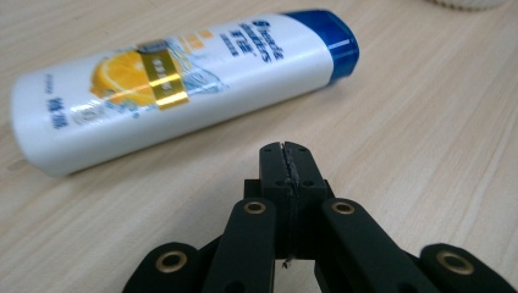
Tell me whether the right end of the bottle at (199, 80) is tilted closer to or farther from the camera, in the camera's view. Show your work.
Ends: right (356, 33); left (13, 136)
Axis, left to right (right, down, forward): x=0.91, y=-0.35, z=0.24
Result: farther
